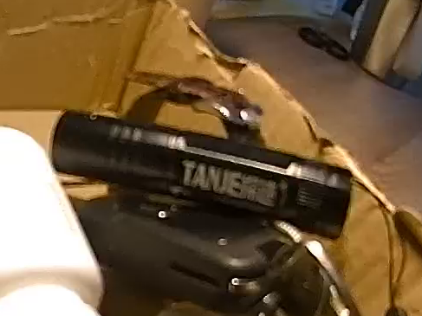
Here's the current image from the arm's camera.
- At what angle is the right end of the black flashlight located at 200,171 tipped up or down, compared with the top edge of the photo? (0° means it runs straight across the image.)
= down by 12°
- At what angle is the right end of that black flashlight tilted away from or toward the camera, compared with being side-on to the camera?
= toward by 11°
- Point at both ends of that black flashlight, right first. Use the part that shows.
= 348,207 and 50,143
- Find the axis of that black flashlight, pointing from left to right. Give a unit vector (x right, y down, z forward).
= [0.97, 0.18, -0.16]
